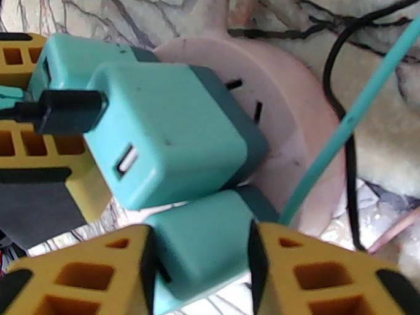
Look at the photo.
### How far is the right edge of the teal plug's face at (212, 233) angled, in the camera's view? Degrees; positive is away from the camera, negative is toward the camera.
31

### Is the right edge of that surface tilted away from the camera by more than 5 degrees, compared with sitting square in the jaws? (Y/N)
Y

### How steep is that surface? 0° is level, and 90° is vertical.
84 degrees

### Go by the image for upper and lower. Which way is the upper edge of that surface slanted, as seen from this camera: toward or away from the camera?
away from the camera

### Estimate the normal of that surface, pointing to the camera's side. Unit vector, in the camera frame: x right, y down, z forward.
[0.45, -0.59, -0.67]

